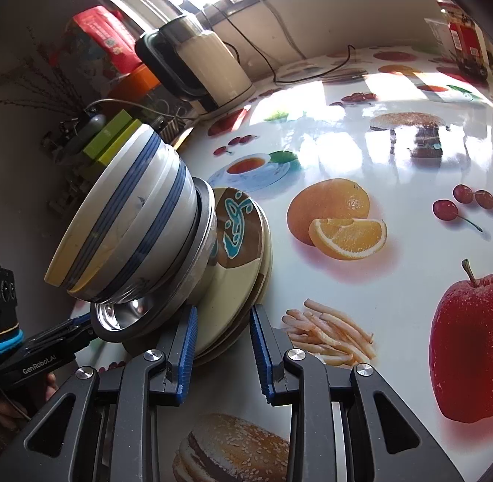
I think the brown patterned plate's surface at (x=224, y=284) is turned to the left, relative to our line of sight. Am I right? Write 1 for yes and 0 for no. 1
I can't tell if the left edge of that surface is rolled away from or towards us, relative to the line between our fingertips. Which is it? Away.
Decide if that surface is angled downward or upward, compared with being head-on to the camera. Up.
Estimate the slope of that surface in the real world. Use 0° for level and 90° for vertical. 5 deg.
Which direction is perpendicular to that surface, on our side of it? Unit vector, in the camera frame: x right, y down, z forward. [-0.45, -0.48, -0.75]
